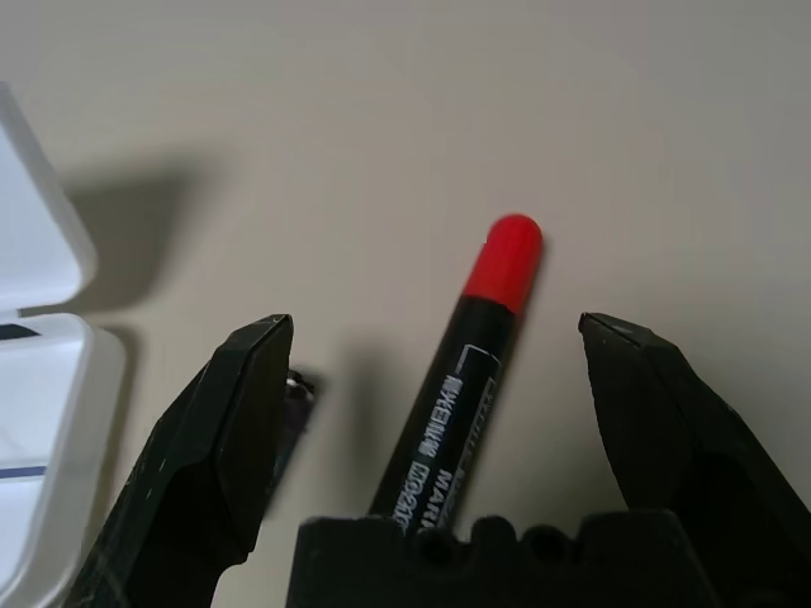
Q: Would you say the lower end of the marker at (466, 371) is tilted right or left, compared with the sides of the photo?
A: Left.
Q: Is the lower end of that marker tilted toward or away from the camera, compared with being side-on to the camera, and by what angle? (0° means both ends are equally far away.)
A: Toward the camera by 22°.
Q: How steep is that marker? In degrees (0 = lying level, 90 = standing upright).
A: 2°.
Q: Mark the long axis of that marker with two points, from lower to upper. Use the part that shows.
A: (402, 532) and (526, 216)
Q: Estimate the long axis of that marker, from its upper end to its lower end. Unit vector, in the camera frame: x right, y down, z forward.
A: x=-0.39, y=0.83, z=-0.40
